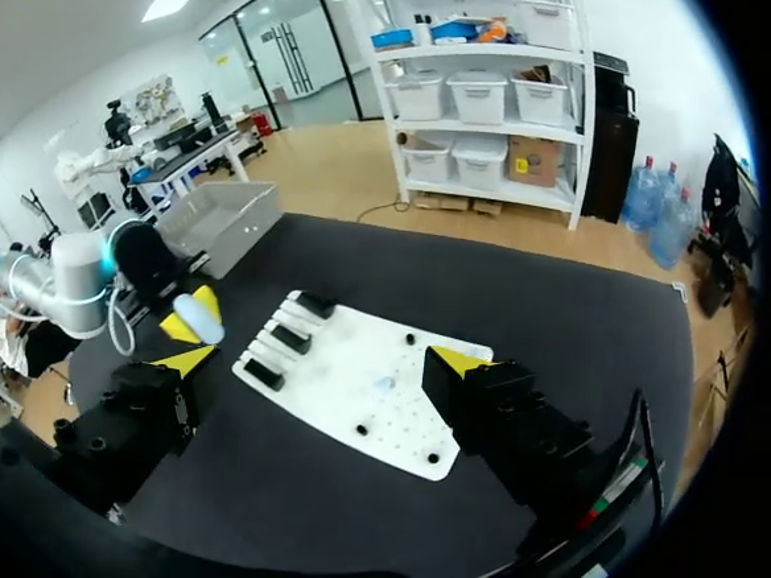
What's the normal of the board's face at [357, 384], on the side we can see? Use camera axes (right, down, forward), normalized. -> [-0.15, -0.63, -0.76]
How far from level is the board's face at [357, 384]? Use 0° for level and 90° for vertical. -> 1 degree.
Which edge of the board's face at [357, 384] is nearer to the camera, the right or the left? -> Right.
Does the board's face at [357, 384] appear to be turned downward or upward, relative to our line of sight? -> Up.
